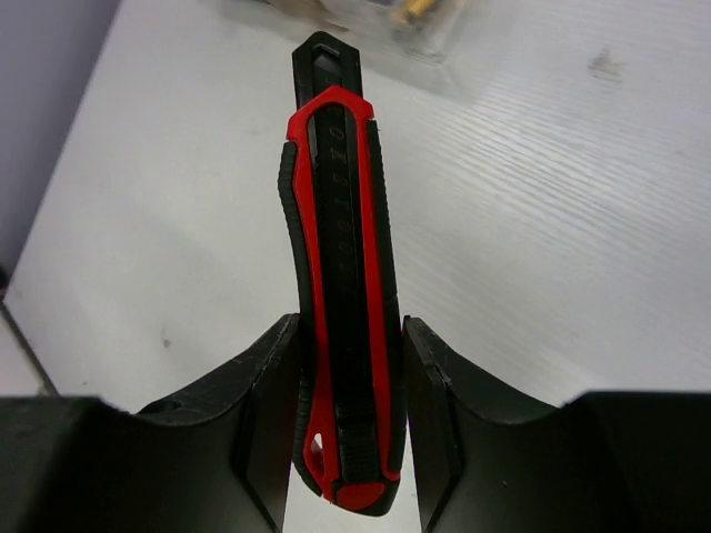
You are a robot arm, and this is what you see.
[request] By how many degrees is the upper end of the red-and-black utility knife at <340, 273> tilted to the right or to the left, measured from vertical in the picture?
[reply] 5° to the left
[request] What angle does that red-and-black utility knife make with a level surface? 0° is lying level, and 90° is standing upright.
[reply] 12°
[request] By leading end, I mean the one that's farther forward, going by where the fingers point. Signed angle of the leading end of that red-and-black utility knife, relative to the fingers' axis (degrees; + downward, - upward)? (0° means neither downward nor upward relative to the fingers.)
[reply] -45
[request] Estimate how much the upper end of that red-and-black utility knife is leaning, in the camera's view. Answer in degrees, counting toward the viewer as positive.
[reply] 6
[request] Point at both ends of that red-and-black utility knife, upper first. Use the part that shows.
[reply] <320, 32> and <361, 517>
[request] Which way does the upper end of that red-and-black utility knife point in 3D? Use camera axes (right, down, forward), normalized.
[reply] x=-0.08, y=-0.99, z=-0.07
